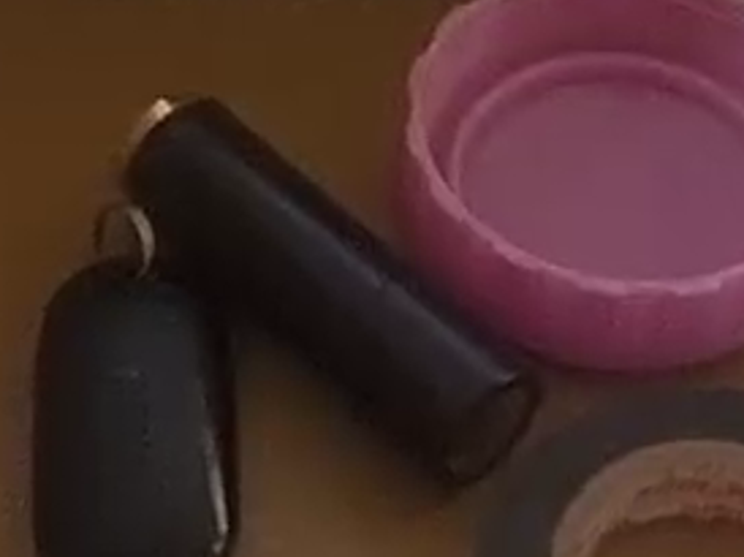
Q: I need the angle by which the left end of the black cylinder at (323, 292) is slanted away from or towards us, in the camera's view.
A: away from us by 20 deg
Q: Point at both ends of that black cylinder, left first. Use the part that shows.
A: (138, 131) and (510, 451)
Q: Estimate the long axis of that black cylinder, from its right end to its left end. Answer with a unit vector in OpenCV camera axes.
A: x=-0.72, y=-0.61, z=0.33
